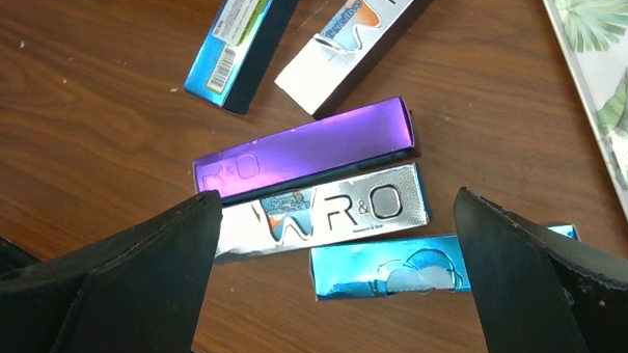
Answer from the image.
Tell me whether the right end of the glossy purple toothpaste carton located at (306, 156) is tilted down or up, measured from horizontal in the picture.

Up.

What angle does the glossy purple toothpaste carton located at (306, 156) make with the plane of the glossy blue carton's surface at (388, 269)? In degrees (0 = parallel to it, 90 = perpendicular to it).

2°.

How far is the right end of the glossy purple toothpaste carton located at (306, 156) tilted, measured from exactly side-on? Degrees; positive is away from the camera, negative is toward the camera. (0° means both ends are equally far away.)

-21

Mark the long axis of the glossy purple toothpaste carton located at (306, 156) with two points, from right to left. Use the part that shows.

(412, 124) and (196, 189)

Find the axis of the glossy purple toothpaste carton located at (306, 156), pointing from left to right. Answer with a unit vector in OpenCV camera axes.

x=0.91, y=-0.26, z=-0.33

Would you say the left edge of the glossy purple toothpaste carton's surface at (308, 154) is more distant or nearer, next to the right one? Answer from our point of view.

More distant.

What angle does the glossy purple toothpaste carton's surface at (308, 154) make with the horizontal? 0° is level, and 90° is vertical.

1°.

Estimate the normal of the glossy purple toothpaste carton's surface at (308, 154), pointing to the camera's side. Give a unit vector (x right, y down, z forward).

x=-0.34, y=-0.02, z=-0.94

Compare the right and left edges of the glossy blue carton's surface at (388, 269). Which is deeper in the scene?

Left.

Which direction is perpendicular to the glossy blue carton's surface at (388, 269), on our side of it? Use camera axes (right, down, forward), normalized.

x=-0.31, y=-0.04, z=-0.95

